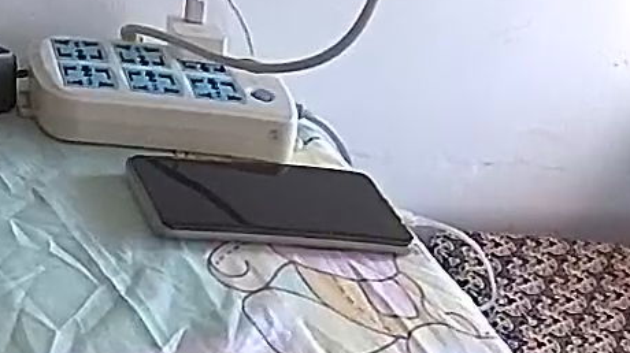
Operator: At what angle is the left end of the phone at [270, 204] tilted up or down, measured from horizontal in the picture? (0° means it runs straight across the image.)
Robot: 4° up
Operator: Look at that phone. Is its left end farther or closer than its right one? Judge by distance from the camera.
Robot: closer
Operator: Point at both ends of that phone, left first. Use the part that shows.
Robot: [127, 196] and [411, 218]
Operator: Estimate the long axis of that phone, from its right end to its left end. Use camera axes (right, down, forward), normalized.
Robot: (-0.88, -0.03, -0.47)
